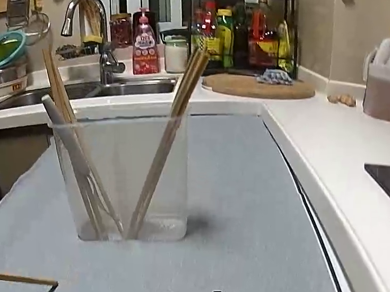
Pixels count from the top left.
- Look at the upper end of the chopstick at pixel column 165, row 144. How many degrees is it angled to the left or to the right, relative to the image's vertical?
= 21 deg right
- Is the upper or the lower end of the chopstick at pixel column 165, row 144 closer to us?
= Upper
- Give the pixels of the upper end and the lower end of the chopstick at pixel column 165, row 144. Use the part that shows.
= column 202, row 50 and column 131, row 239
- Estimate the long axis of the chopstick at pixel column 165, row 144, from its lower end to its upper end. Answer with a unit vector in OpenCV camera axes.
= [0.36, -0.84, -0.40]
